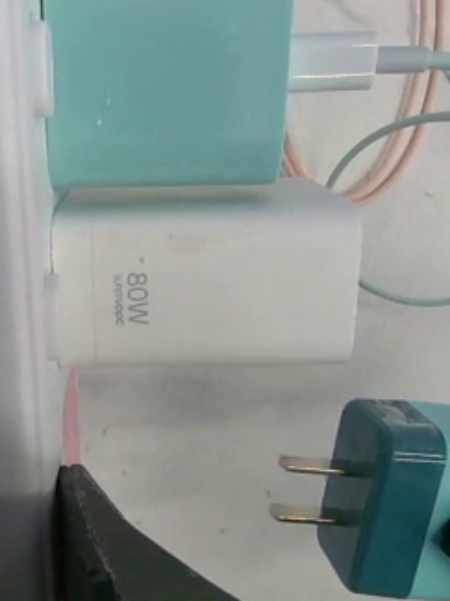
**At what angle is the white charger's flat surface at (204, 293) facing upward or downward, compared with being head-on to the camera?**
13° downward

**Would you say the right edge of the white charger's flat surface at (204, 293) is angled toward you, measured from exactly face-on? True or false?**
False

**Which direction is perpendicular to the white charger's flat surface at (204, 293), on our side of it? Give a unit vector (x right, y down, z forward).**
x=0.27, y=0.23, z=-0.93

